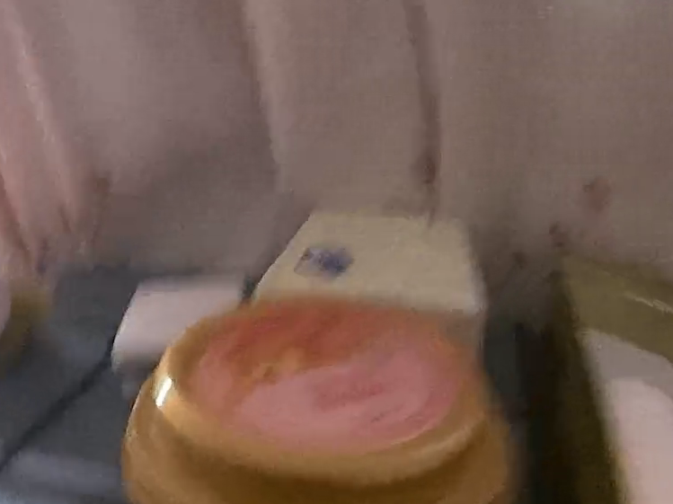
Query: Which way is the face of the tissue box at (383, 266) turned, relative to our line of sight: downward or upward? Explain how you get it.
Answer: Normal (right, down, forward): [0.05, -0.94, -0.34]
Result: Up.
